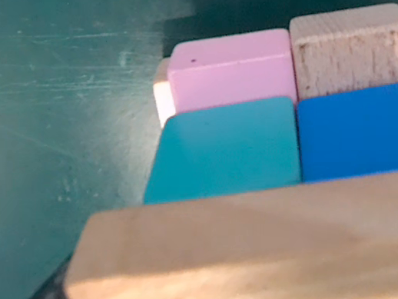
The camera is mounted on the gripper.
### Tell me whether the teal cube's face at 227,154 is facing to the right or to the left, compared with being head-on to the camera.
Left

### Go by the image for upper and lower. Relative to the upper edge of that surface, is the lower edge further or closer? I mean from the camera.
Closer

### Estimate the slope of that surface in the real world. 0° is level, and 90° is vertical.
83°

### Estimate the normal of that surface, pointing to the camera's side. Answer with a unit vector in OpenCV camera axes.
(-0.21, -0.73, -0.65)

